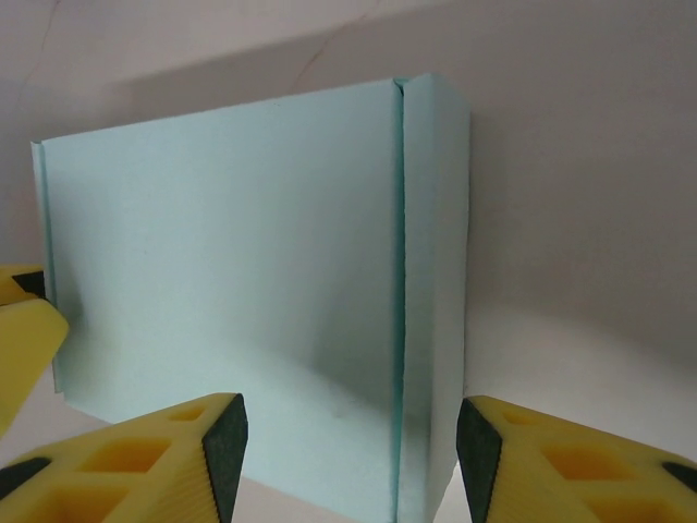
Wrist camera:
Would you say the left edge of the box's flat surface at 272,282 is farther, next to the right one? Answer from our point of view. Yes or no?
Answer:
Yes
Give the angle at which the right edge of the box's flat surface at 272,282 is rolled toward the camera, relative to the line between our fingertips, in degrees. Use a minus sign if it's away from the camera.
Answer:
29
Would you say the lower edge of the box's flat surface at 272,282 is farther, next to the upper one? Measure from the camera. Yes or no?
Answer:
Yes
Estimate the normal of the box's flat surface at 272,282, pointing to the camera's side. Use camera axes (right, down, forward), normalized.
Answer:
(-0.49, 0.13, -0.86)
